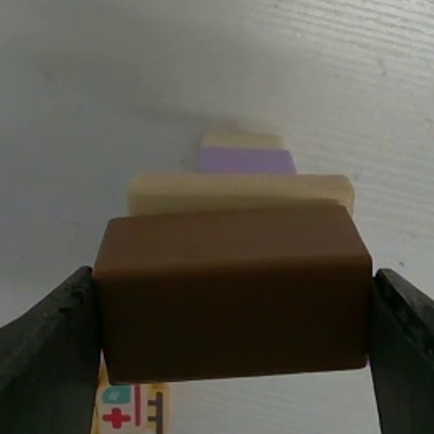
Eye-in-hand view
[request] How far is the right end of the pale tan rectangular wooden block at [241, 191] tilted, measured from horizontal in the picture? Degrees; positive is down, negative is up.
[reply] -2
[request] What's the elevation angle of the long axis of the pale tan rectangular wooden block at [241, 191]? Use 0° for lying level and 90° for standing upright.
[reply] 3 degrees
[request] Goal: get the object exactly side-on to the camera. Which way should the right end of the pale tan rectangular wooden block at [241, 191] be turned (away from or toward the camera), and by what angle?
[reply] turn it toward the camera by 3 degrees
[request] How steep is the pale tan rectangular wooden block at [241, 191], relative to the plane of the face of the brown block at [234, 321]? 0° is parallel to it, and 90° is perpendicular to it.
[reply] 3 degrees
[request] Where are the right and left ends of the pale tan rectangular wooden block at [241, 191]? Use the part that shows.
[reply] [353, 187] and [128, 195]
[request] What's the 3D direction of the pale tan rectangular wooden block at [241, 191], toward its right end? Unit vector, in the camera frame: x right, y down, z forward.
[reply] (1.00, -0.04, 0.02)
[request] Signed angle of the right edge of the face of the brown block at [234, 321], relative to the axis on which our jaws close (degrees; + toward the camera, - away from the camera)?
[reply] -1
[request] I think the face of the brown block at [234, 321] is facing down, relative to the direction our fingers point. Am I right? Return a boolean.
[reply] false
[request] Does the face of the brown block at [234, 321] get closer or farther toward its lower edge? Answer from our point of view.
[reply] farther
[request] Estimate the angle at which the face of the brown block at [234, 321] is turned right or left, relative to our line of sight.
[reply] 0 degrees
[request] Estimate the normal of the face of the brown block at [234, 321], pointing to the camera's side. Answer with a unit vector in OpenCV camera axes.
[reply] (-0.02, 0.39, -0.92)
